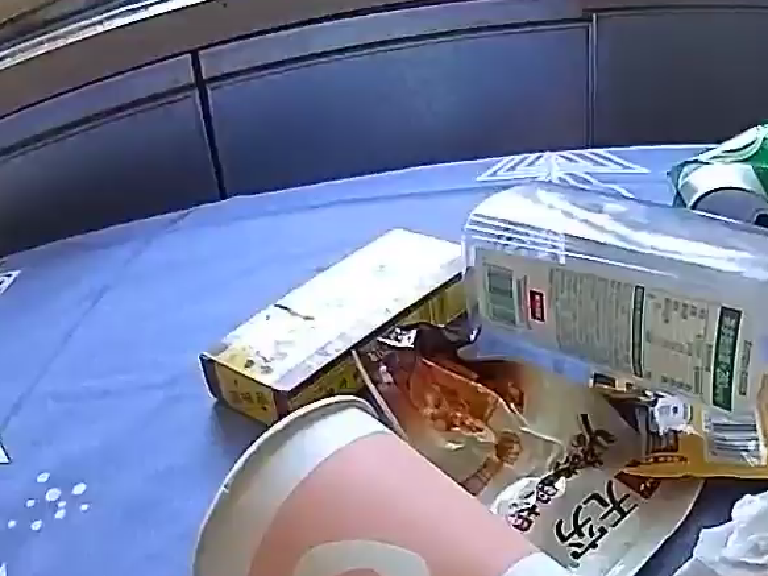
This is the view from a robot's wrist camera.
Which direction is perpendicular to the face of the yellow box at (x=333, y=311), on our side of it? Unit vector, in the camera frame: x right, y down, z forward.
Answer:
[-0.17, -0.86, -0.48]
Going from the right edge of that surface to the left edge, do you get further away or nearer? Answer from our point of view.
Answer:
Further away.
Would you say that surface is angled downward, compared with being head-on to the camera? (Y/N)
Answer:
N
